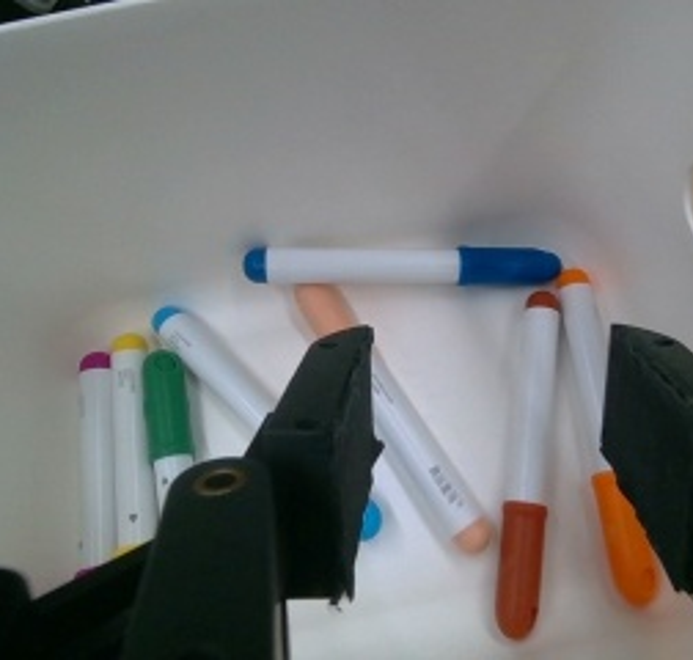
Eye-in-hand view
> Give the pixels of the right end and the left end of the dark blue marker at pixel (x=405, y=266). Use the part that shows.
(x=562, y=268) and (x=243, y=265)
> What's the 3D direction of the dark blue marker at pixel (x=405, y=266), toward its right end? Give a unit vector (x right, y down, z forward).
[0.99, 0.01, -0.13]
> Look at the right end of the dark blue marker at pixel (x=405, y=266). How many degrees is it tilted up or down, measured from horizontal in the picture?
down by 1°
